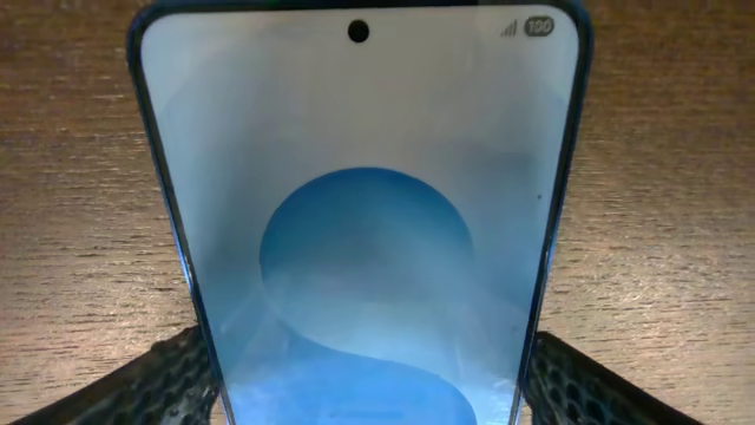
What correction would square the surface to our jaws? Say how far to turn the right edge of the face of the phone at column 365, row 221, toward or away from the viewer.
Turn it 1° toward the viewer.
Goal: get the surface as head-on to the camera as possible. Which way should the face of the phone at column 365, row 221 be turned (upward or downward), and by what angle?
Turn it 24° upward.
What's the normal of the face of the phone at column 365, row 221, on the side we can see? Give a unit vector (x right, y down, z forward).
[0.02, 0.39, -0.92]
